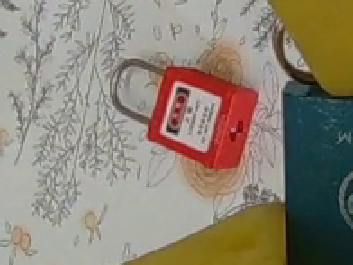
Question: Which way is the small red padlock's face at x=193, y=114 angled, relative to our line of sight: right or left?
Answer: left

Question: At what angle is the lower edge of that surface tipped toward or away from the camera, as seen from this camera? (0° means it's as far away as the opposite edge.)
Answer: toward by 2 degrees

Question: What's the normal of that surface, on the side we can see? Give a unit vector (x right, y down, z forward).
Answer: x=-0.64, y=-0.01, z=-0.77

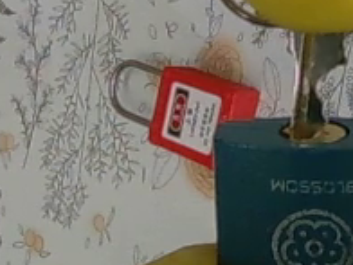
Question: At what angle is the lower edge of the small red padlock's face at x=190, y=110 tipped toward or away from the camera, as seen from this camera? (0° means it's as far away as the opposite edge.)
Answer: away by 1 degree

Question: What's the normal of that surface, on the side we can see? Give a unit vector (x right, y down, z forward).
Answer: x=-0.65, y=0.04, z=-0.76

